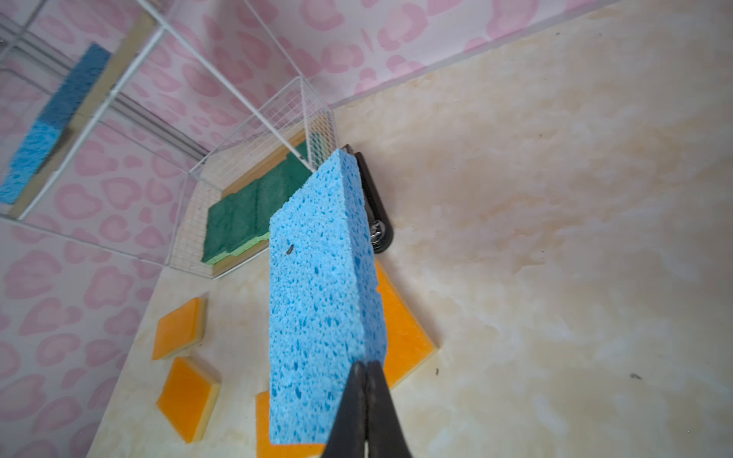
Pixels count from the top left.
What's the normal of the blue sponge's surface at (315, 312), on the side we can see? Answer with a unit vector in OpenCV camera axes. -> (-0.70, -0.23, -0.68)
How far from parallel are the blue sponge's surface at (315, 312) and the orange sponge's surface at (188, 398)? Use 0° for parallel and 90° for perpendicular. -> 19°
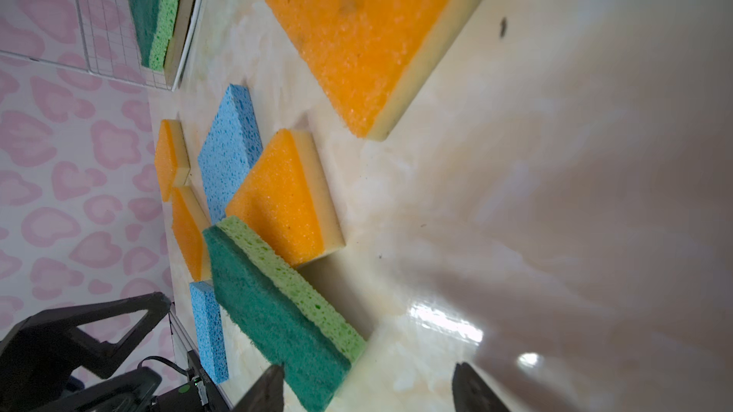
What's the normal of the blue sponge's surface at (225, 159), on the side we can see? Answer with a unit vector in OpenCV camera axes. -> (-0.69, 0.08, -0.72)
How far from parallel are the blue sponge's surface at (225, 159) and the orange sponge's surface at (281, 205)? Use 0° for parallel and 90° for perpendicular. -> 2°
